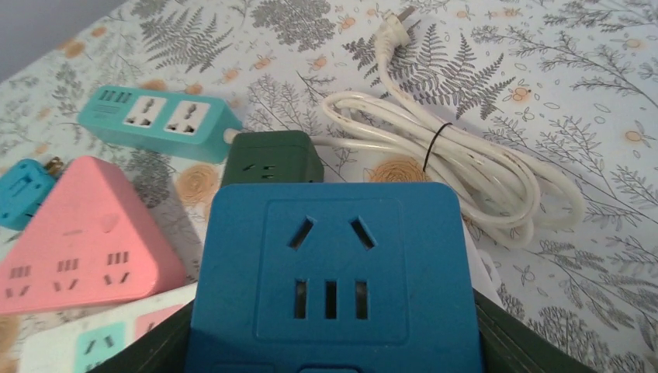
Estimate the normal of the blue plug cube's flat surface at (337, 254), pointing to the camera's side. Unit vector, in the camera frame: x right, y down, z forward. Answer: [-0.05, -0.41, -0.91]
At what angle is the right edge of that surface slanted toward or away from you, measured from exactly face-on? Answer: 2° toward.
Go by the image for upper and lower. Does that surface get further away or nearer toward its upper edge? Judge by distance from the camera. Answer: Further away.
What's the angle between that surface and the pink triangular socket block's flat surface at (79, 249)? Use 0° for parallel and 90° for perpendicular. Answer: 11°.
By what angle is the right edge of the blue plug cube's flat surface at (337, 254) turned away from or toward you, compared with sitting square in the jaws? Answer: 1° toward.
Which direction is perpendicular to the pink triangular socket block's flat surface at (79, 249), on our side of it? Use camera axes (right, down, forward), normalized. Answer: [-0.20, -0.29, -0.94]
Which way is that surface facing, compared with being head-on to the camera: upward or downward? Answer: Up.
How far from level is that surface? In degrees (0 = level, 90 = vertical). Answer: 10°.
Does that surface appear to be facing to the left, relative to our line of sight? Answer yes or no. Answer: Yes.
